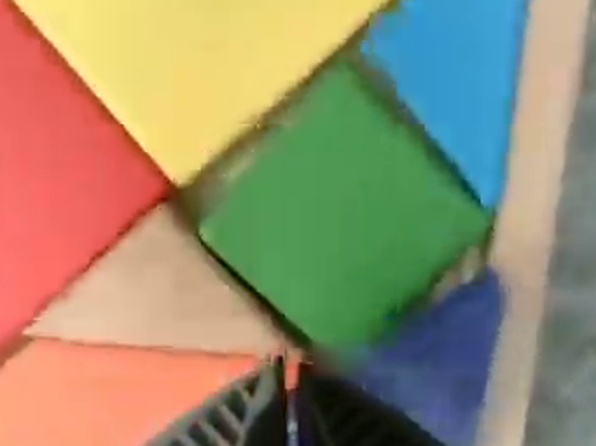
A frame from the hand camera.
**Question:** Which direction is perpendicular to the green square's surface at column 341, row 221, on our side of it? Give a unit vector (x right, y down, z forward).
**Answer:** x=-0.09, y=0.19, z=-0.98

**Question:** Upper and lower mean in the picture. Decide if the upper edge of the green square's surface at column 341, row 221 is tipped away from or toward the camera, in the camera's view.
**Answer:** toward

